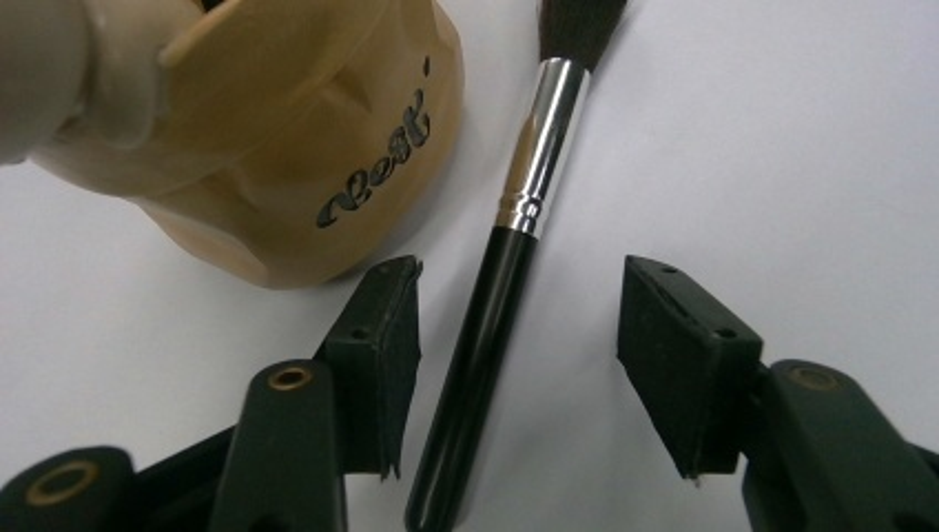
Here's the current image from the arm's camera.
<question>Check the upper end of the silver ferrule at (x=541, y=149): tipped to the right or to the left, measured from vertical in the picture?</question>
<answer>right</answer>
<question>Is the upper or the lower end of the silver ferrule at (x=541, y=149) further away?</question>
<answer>upper</answer>
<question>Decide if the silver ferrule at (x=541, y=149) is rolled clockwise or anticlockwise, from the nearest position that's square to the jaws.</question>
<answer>clockwise</answer>
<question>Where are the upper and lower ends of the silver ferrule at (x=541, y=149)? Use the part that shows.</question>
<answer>(x=573, y=62) and (x=512, y=229)</answer>
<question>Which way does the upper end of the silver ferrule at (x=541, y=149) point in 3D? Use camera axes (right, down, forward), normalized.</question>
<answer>[0.34, -0.93, 0.13]</answer>
